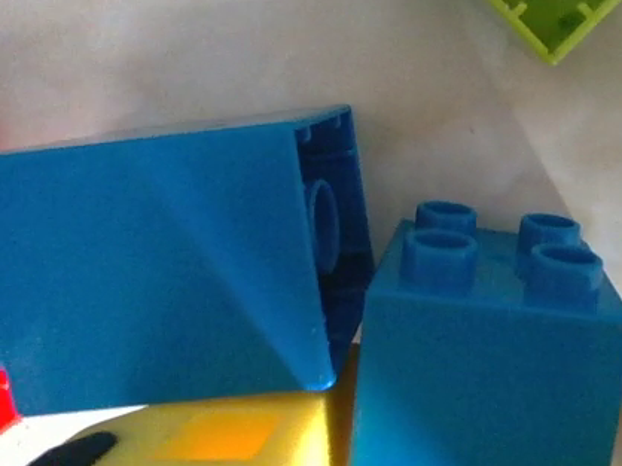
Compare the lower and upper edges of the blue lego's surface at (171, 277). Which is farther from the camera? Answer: the lower edge
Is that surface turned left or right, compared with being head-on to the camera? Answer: left
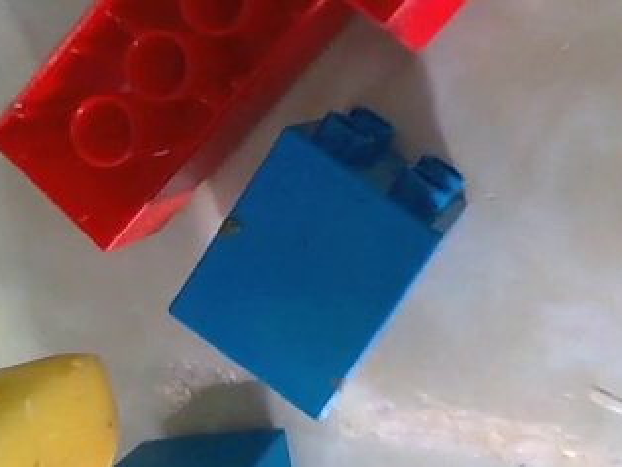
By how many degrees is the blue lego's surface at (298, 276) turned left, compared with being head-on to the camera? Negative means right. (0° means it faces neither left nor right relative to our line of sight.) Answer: 20
